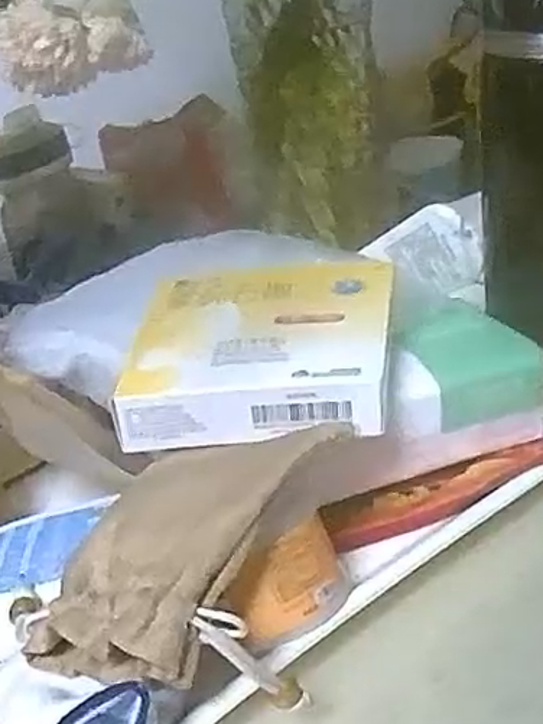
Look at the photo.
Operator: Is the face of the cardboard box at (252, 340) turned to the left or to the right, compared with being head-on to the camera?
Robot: to the left
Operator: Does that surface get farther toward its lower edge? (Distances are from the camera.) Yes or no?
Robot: no
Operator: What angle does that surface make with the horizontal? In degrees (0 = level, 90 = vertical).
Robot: 10 deg
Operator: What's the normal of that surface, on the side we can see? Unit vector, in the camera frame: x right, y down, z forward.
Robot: x=-0.11, y=-0.83, z=-0.55
